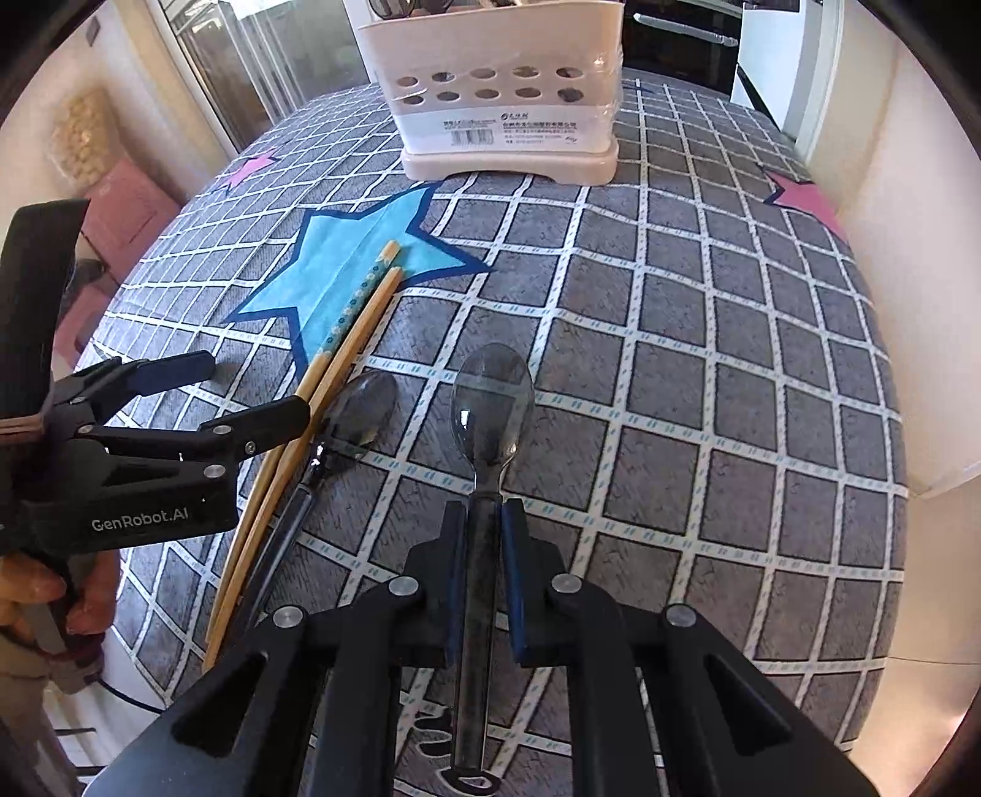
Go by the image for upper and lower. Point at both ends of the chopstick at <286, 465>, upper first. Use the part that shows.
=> <403, 271> and <206, 672>
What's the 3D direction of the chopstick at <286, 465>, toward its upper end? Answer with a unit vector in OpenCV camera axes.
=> [0.38, -0.84, 0.38]
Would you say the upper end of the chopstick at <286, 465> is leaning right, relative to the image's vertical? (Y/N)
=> Y
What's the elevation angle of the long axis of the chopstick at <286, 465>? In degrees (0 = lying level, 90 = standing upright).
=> 0°
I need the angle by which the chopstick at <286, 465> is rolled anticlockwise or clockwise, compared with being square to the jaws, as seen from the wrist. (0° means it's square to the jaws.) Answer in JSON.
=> {"direction": "clockwise", "degrees": 27}
